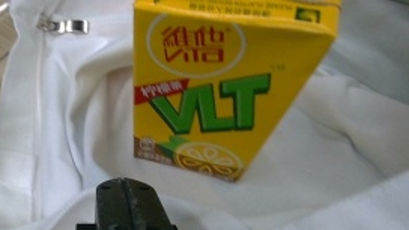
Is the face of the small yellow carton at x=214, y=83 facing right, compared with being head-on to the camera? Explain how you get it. Normal (right, down, forward): (-0.18, 0.77, -0.61)
Result: no
